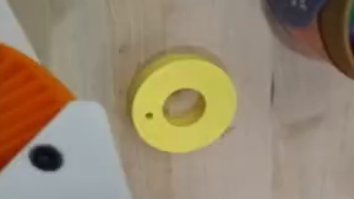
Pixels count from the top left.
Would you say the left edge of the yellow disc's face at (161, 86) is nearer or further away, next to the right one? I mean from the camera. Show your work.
Normal (right, down, forward): [0.37, 0.42, -0.83]
Result: nearer
